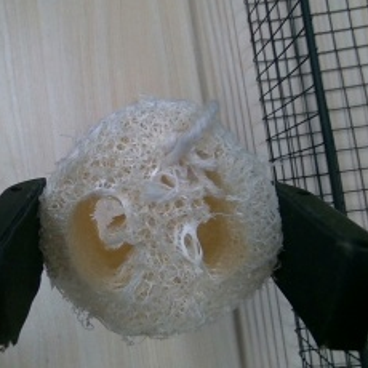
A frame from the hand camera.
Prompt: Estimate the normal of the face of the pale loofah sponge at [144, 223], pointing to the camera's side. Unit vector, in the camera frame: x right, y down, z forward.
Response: x=0.07, y=0.19, z=-0.98

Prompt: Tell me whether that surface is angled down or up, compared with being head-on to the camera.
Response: down

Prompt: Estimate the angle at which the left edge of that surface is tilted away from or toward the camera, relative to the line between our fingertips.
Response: 6 degrees away

